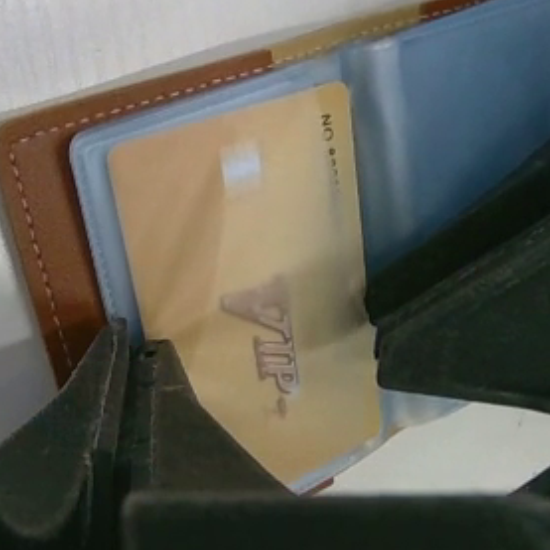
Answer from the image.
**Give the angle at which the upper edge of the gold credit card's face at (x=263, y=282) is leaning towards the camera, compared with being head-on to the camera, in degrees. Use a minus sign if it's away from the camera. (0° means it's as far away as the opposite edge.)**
15

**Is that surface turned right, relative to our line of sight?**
Yes.

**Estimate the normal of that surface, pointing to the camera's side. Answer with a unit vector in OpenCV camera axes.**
x=0.56, y=0.21, z=-0.80

